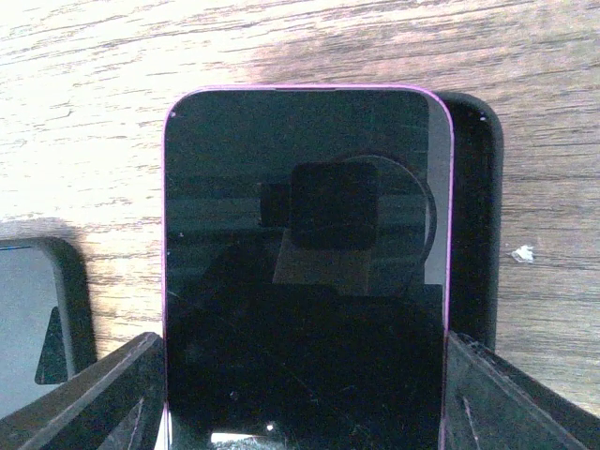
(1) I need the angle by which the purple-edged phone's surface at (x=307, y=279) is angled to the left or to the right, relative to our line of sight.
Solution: left by 2 degrees
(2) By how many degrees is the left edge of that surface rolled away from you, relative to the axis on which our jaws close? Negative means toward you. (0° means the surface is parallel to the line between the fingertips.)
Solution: 2
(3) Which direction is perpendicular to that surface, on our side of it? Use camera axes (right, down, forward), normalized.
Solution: [-0.05, 0.03, -1.00]
